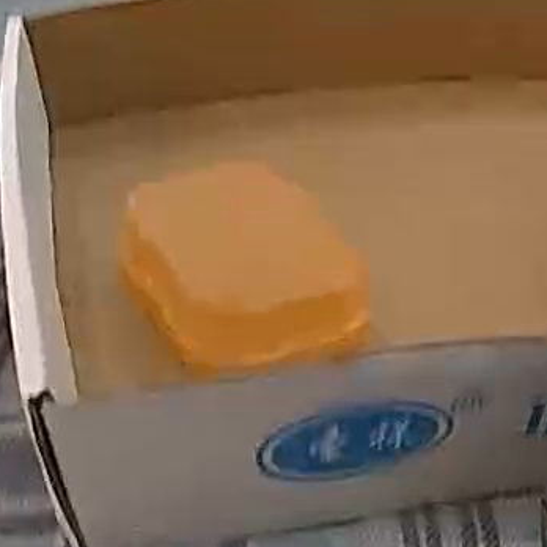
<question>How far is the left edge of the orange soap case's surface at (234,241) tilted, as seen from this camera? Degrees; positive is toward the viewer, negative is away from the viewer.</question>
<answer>-2</answer>
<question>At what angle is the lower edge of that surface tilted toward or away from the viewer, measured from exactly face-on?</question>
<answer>55 degrees toward</answer>
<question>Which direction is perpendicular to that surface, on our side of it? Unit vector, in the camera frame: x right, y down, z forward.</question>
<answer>(0.01, -0.80, -0.60)</answer>
